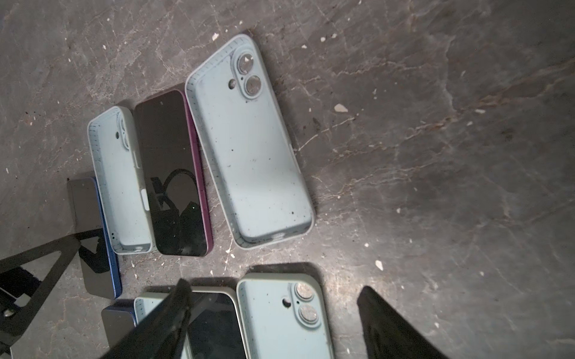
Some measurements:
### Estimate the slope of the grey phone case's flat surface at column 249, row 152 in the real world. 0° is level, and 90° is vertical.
1 degree

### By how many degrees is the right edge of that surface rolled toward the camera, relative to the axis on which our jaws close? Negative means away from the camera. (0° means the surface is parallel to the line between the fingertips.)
23

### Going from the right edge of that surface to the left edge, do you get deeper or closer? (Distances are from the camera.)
deeper

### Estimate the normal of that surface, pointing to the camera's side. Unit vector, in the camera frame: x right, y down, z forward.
(-0.33, 0.10, -0.94)

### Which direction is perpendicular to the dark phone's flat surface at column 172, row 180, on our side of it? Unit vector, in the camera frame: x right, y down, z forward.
(-0.32, 0.11, -0.94)

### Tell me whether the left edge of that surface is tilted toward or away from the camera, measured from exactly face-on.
away from the camera

